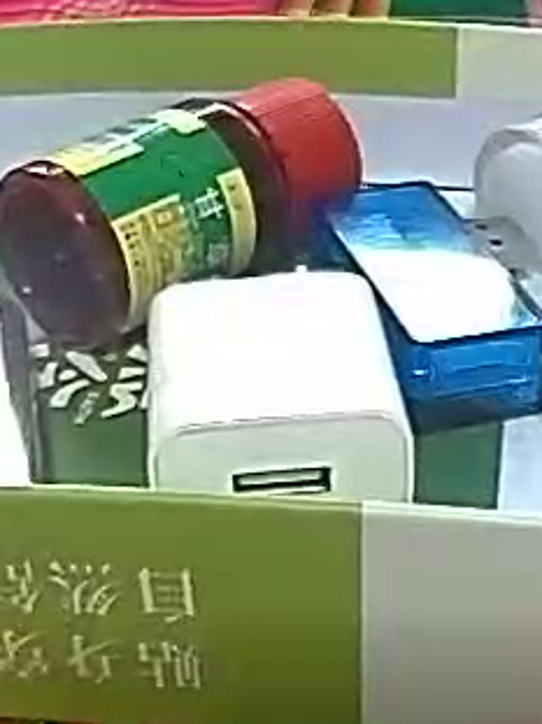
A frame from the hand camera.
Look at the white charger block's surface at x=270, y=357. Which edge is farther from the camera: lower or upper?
The upper edge
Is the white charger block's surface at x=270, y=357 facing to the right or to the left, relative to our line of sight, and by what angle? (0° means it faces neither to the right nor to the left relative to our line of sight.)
To the left by 4 degrees
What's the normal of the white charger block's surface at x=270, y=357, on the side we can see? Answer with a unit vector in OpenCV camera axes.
x=-0.04, y=-0.85, z=-0.53
